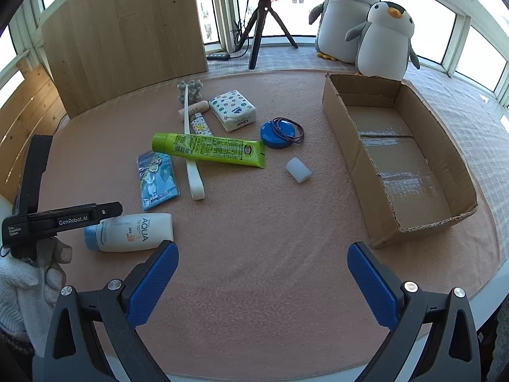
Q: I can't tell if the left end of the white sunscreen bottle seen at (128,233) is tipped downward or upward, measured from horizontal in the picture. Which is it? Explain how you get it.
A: Ends: left (85,240); right (173,226)
Result: down
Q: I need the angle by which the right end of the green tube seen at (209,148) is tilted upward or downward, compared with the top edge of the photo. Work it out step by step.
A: Ends: right (266,157); left (152,141)
Result: down by 8°
